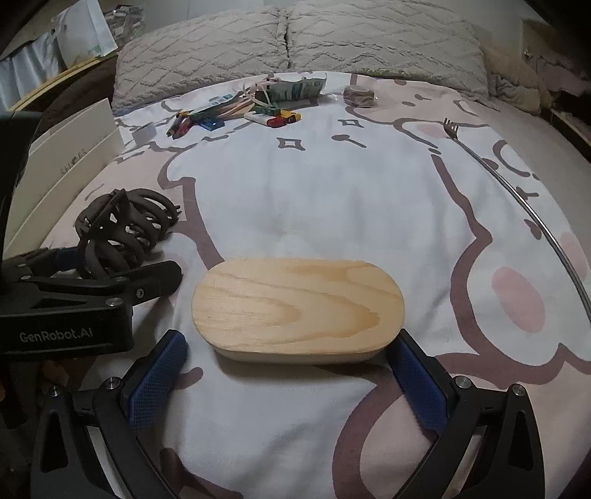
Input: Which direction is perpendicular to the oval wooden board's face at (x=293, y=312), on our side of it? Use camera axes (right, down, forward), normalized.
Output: [0.02, -0.62, -0.78]
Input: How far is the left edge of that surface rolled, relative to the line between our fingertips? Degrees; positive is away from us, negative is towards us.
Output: 1
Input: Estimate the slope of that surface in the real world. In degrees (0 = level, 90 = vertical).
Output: 5°
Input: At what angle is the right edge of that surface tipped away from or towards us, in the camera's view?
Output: Away by 1°
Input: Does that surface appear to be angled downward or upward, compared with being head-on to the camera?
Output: Up
